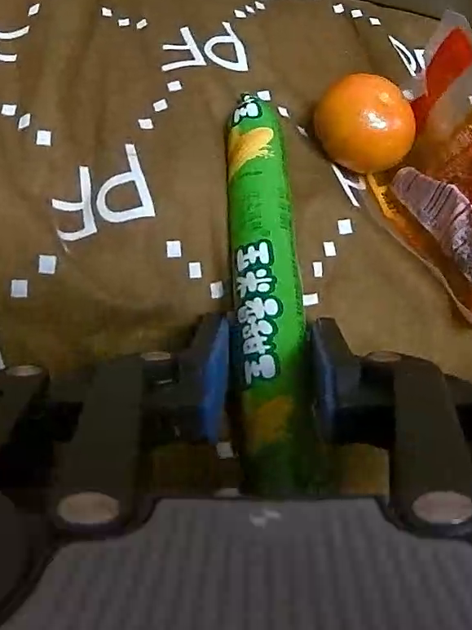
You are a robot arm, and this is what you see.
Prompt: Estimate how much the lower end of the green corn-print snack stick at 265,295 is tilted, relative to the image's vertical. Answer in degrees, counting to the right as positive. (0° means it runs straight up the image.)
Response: 5

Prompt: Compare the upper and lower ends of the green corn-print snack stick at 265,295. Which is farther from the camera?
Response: Upper.

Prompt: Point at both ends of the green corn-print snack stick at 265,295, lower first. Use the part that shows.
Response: 283,494 and 248,94

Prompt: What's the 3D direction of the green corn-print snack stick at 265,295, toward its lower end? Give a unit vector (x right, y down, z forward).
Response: [0.05, 0.89, -0.45]

